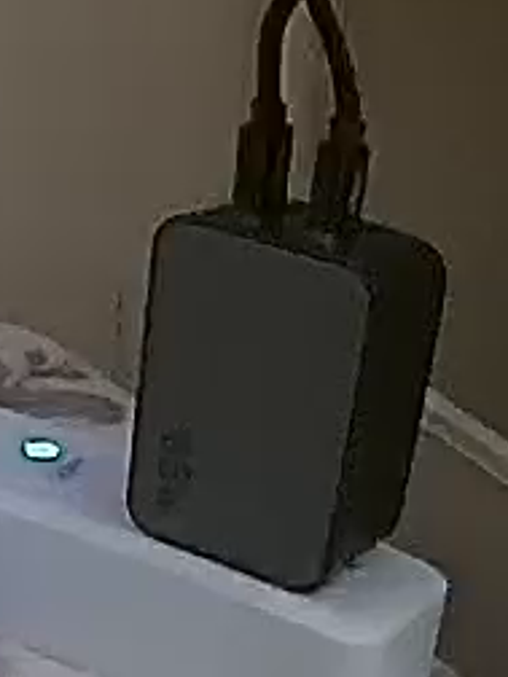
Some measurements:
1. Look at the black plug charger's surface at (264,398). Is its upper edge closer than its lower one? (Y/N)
Y
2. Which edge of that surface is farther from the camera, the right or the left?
left
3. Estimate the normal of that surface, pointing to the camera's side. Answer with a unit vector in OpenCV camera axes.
(-0.37, 0.24, -0.90)
